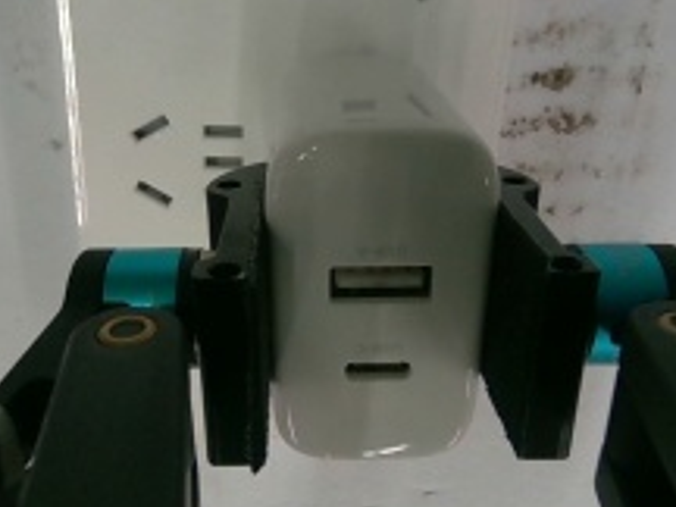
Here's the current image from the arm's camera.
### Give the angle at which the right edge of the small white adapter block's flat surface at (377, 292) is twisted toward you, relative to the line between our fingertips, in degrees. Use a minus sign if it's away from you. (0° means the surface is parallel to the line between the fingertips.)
-1

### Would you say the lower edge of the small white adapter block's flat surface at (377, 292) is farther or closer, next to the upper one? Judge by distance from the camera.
Farther

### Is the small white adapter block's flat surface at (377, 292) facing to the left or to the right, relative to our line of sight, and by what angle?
8 degrees to the right

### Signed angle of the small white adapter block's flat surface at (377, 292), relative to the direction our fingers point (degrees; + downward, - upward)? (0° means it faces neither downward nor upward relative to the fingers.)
1

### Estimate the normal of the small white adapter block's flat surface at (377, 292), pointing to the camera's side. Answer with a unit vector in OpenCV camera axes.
(0.08, 0.36, -0.93)

